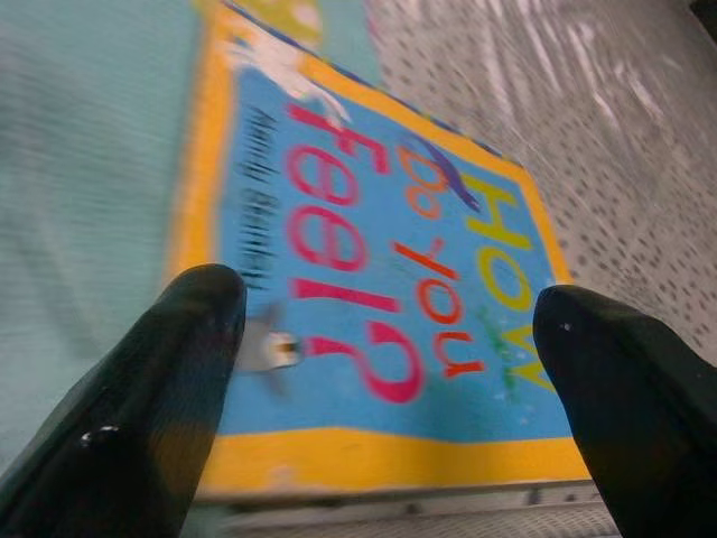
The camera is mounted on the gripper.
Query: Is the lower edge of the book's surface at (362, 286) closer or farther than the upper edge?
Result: closer
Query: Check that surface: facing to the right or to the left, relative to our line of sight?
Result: right
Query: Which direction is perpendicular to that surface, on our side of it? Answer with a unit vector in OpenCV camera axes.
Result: (0.54, -0.49, -0.68)
